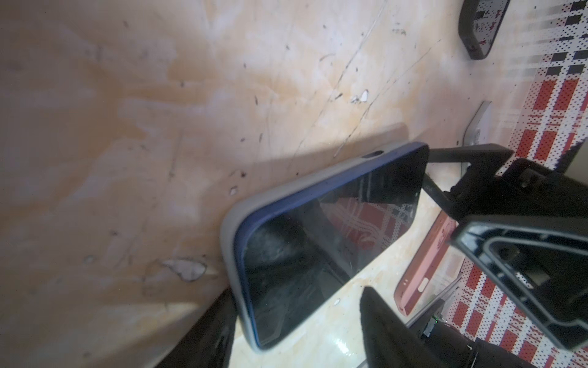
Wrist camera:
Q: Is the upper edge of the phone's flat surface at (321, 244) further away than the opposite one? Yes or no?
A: no
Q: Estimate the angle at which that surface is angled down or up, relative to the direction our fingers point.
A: up by 4 degrees
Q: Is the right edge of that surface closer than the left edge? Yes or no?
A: no
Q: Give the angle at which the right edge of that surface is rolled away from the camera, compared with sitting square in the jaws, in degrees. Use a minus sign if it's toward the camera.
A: 37
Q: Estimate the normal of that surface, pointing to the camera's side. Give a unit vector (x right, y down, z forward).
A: (0.59, 0.31, -0.74)
